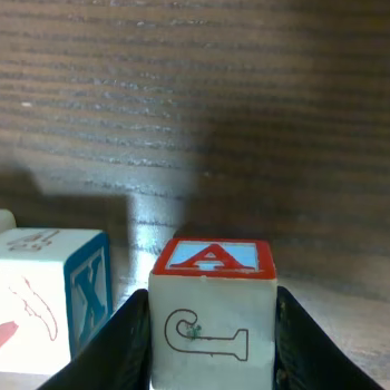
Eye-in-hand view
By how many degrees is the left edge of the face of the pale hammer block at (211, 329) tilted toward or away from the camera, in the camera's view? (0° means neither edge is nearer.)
2° away

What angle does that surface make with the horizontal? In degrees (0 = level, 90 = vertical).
7°

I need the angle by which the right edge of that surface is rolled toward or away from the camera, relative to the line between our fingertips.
3° toward

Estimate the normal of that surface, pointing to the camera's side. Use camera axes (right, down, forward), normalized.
(-0.08, 0.05, -1.00)

